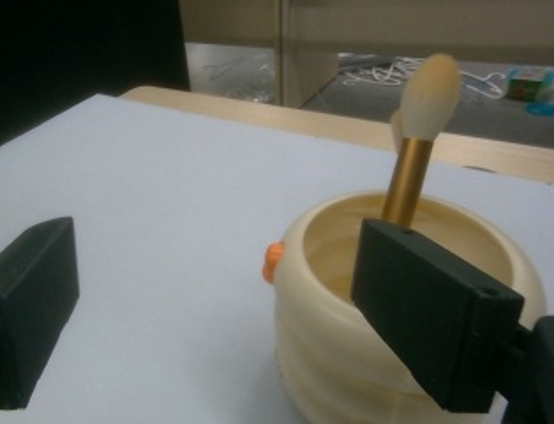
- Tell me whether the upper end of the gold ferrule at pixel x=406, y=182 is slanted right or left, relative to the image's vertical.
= right
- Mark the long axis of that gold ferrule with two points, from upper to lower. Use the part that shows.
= x=419, y=139 and x=394, y=223
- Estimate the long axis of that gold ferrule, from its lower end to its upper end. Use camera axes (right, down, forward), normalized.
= x=0.21, y=-0.96, z=-0.19
